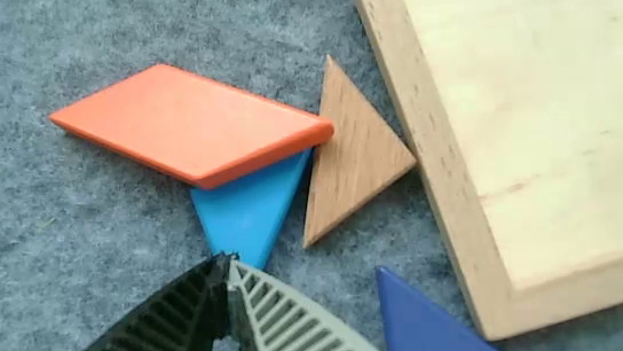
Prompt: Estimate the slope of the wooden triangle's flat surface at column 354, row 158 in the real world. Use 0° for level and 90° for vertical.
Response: 2 deg

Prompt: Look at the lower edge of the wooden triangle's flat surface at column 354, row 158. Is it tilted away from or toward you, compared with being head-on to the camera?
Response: Toward

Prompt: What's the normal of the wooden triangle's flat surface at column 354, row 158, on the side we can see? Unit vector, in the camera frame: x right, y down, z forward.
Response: x=-0.07, y=-0.12, z=-0.99

